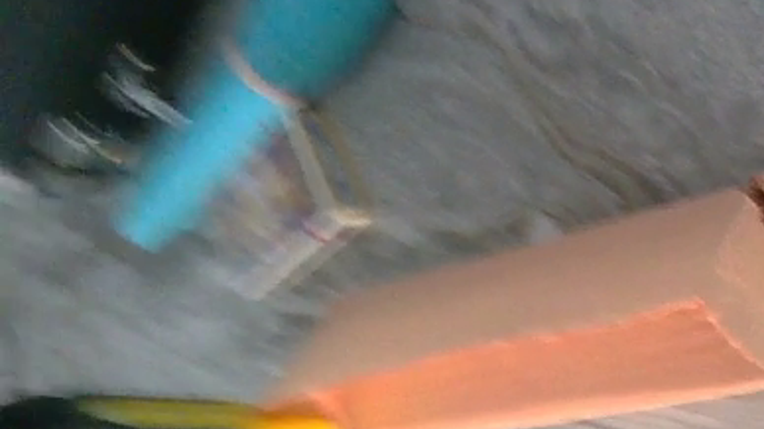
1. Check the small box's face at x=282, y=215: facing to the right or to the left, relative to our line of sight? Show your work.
Normal (right, down, forward): (-0.74, 0.08, -0.67)
Result: To the left
